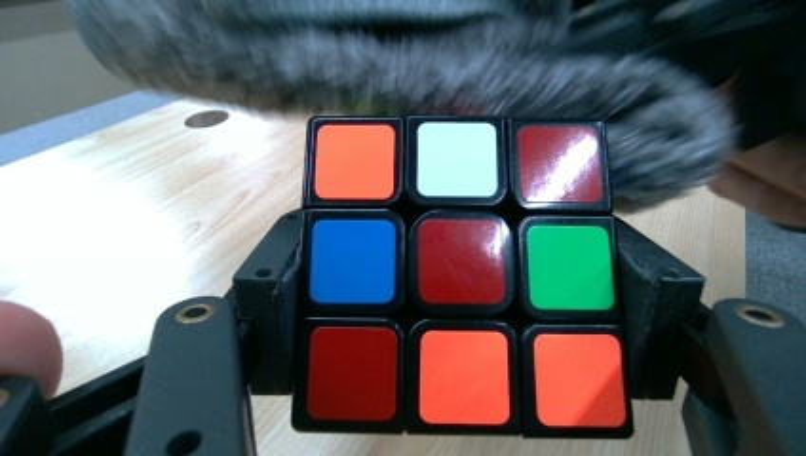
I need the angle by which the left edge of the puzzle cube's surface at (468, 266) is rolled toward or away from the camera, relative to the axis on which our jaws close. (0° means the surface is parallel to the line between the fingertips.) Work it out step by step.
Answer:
Normal (right, down, forward): [-0.03, -0.25, -0.97]
Line between the fingertips: [1.00, 0.00, 0.00]
Result: 2 deg away
